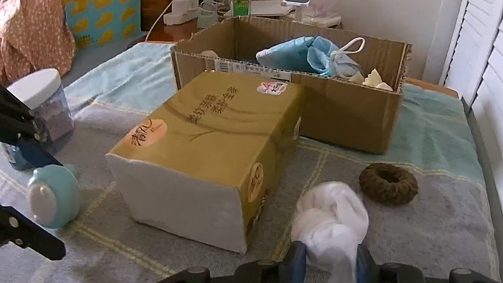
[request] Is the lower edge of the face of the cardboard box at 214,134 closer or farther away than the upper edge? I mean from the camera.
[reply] Closer
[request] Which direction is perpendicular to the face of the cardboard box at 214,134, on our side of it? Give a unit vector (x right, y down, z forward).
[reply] x=-0.02, y=-0.80, z=-0.59
